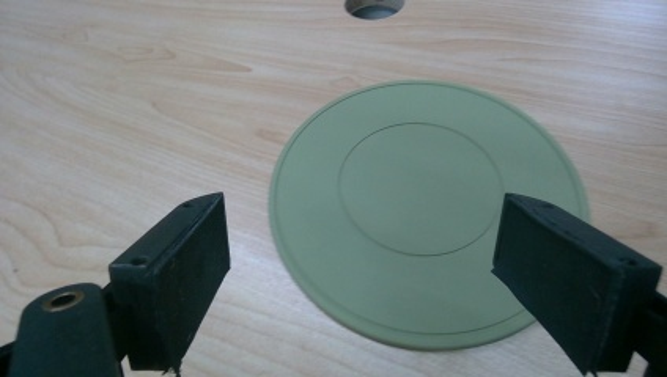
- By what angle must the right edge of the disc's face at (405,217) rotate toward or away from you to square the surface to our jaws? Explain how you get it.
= Normal (right, down, forward): (-0.11, -0.52, -0.85)
Line between the fingertips: (1.00, 0.01, 0.01)
Result: Turn it 7° away from me
